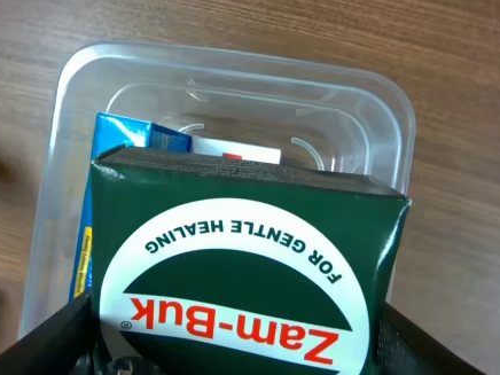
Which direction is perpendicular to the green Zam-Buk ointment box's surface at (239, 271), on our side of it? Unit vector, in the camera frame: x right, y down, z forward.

x=-0.03, y=0.20, z=-0.98

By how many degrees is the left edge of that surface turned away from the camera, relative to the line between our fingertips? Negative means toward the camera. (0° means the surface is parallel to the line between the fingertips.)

3

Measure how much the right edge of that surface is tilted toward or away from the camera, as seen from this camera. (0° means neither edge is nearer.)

4° toward the camera

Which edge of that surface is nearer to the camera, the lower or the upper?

the upper edge

